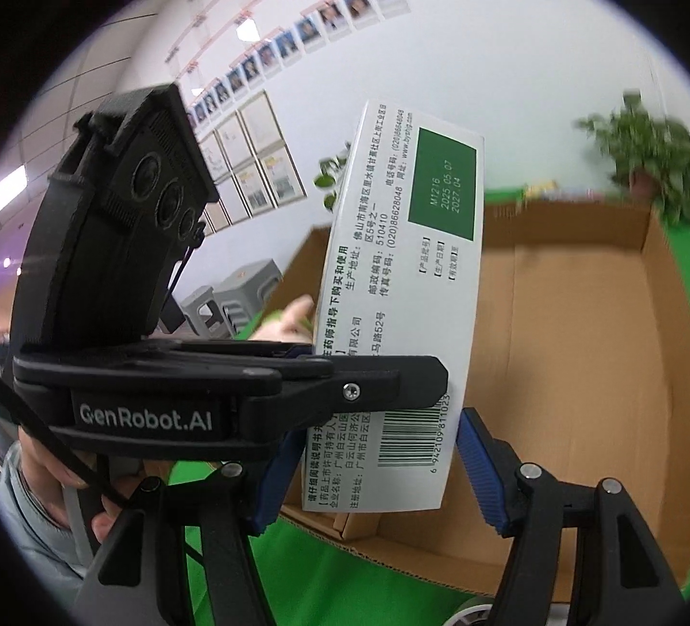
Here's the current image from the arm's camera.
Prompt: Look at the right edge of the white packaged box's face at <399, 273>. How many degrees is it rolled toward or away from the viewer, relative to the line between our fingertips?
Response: Away by 18°

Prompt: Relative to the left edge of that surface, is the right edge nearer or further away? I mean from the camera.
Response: Further away

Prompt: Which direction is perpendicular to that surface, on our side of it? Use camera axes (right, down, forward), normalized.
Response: (0.20, -0.06, -0.98)

